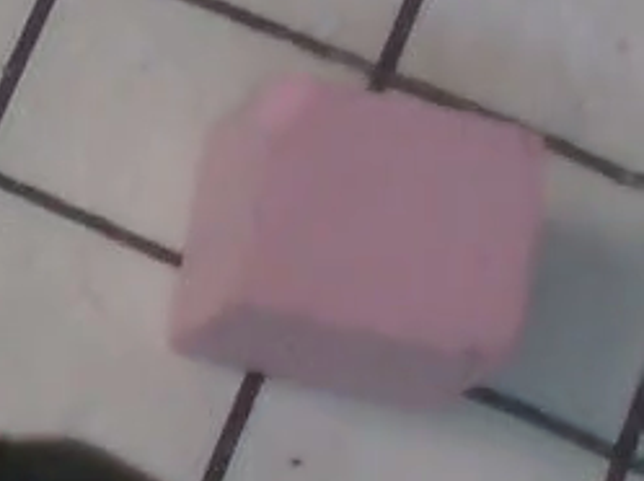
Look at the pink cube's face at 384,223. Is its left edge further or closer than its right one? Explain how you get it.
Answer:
Normal (right, down, forward): x=0.28, y=-0.24, z=-0.93
Result: closer
